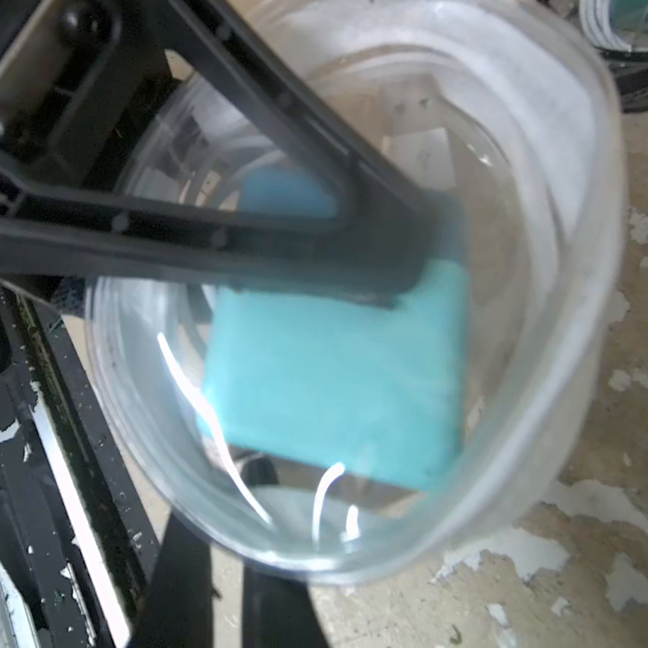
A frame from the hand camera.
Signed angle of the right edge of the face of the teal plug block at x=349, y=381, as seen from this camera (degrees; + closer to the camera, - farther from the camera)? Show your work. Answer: Normal (right, down, forward): [0.03, -0.16, -0.99]
Result: -4
